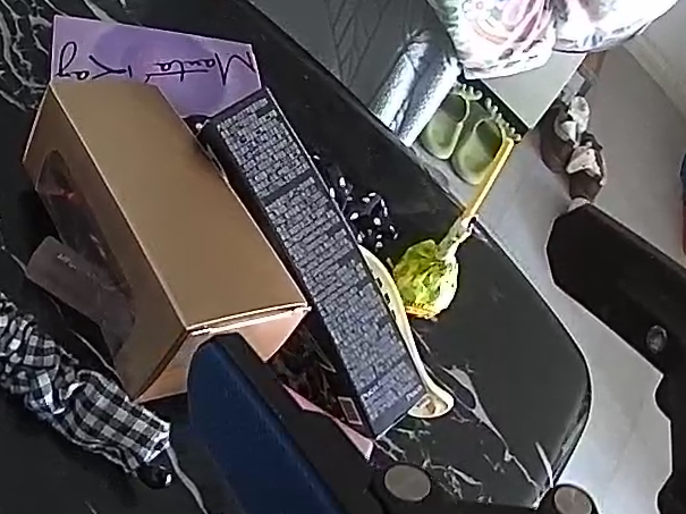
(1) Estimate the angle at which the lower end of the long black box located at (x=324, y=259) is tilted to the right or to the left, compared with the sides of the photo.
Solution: 28 degrees right
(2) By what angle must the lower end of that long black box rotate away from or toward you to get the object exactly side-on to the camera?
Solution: turn it 7 degrees toward me
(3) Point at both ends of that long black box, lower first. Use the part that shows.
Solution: (x=402, y=423) and (x=231, y=101)
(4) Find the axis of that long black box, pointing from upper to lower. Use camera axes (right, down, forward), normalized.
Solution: (0.51, 0.85, 0.13)
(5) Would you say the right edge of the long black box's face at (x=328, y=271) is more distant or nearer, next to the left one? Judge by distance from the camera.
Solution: more distant
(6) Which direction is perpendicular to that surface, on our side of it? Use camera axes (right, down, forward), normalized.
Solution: (0.48, -0.15, -0.87)
